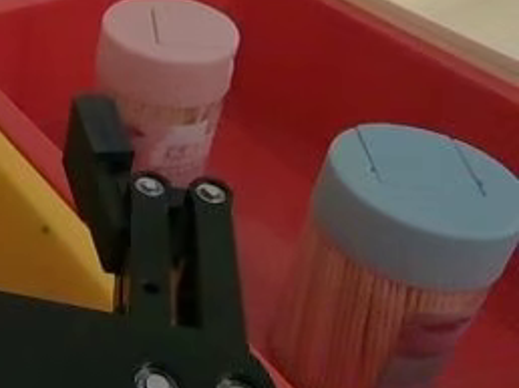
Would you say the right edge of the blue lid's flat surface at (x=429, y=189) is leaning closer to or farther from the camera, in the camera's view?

Farther from the camera

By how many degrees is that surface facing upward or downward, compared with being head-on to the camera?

Upward by 50 deg

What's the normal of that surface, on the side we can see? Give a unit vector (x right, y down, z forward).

x=0.21, y=-0.72, z=-0.67

